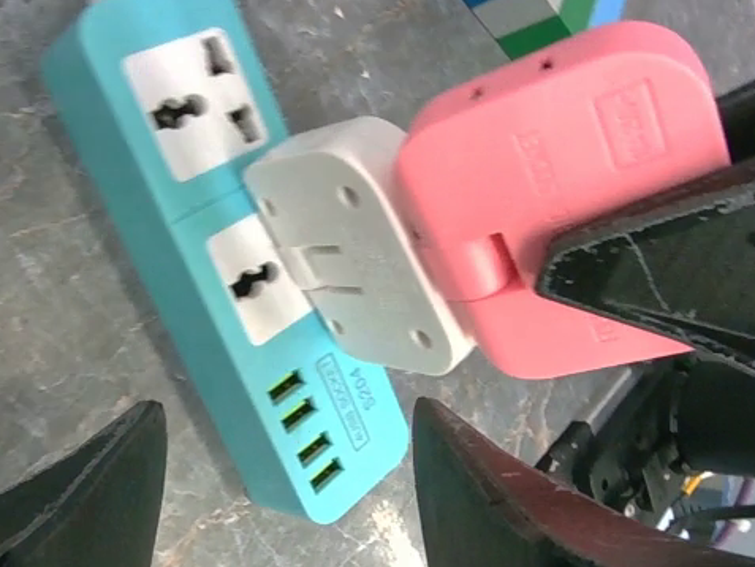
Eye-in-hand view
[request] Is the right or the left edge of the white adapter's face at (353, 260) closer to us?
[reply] the right edge
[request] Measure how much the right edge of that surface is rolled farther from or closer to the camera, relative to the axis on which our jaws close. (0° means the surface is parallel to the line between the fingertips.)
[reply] closer to the camera by 46°
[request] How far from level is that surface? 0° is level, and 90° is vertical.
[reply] 84°
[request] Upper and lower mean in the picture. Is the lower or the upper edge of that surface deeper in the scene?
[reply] the lower edge
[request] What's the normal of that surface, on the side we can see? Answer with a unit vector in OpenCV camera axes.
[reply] x=-0.66, y=0.54, z=-0.52
